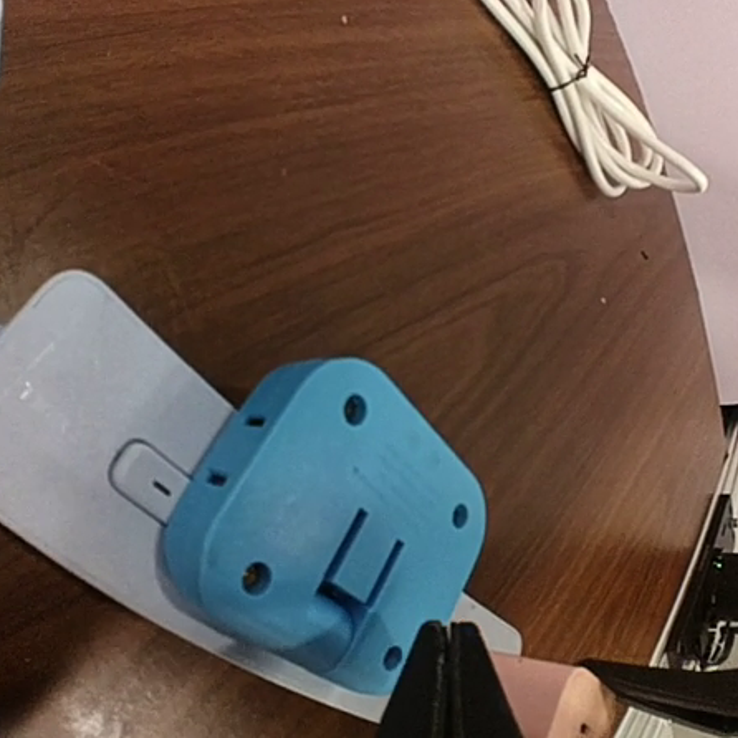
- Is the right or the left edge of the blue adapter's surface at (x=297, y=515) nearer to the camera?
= left
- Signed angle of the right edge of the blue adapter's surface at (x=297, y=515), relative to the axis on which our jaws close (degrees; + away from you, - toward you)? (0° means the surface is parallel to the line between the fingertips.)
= 49
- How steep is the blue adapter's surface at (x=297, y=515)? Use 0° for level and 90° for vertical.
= 1°
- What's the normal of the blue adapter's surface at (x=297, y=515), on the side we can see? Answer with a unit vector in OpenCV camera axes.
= (0.65, -0.06, -0.75)
